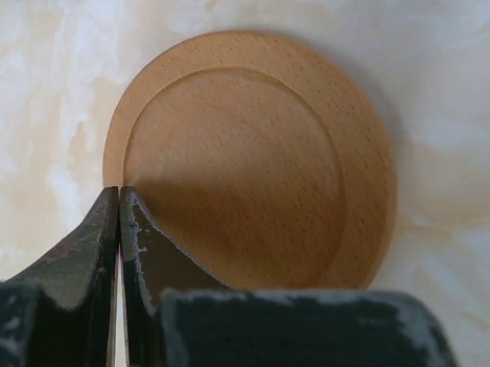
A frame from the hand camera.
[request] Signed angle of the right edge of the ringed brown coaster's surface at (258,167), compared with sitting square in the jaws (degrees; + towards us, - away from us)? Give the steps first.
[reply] Normal (right, down, forward): x=-0.41, y=0.15, z=-0.90
Line between the fingertips: x=0.97, y=-0.01, z=0.25
Result: 39
